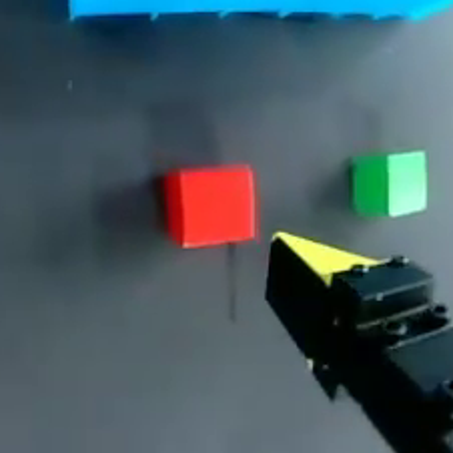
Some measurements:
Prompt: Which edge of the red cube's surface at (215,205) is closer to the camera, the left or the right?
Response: Left

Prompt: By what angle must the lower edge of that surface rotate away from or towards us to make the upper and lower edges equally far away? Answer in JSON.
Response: {"turn": "towards", "degrees": 4}

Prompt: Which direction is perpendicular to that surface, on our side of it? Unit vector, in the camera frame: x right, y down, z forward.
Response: x=0.37, y=0.11, z=-0.92

